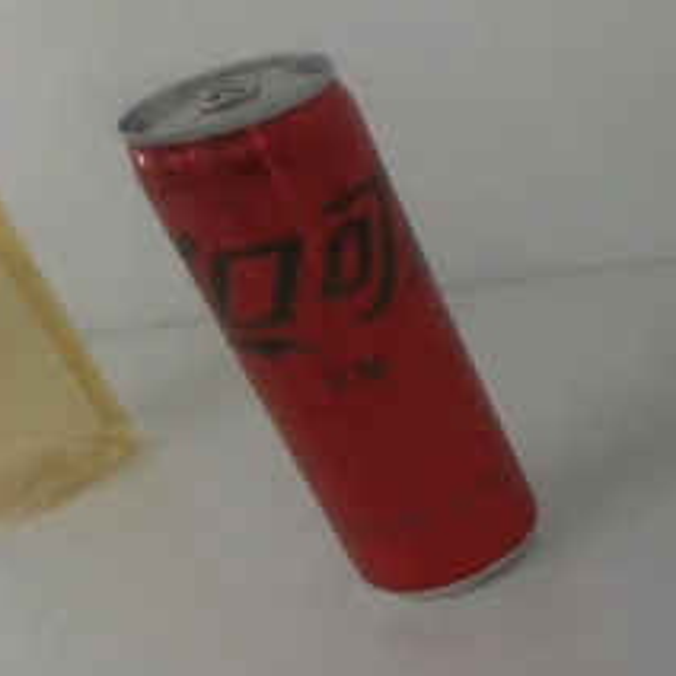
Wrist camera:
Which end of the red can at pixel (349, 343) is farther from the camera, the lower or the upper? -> The lower end
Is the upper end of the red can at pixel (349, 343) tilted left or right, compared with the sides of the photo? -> Left
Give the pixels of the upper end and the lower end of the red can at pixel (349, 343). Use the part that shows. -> (213, 72) and (472, 585)
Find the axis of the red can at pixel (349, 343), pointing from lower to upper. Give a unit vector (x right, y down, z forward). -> (-0.37, -0.84, -0.39)
